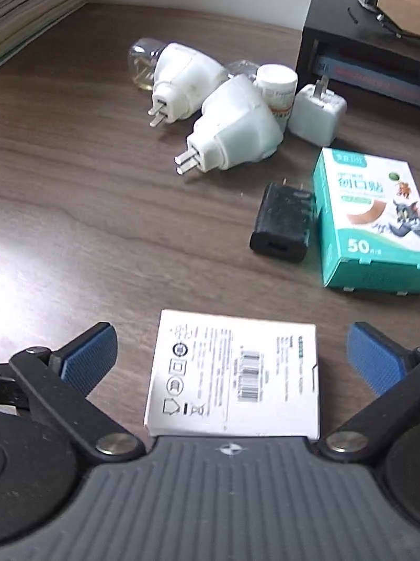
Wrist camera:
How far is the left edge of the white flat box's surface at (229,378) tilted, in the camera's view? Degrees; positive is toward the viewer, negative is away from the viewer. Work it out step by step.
Normal (right, down, forward): (0.05, -0.54, -0.84)
Result: 5
